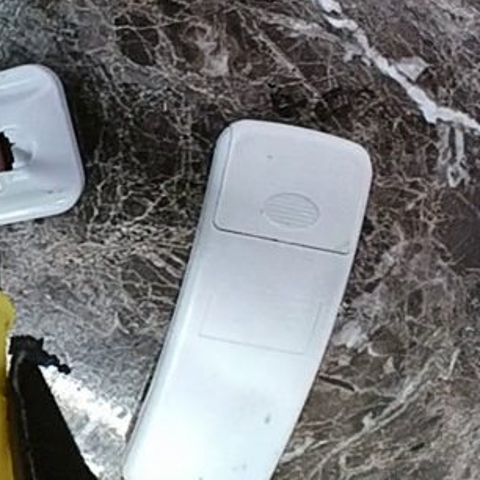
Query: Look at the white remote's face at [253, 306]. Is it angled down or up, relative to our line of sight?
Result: down
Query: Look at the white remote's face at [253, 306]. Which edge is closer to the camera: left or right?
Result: left
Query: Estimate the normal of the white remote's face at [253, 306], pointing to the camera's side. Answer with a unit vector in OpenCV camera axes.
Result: [0.17, 0.17, -0.97]
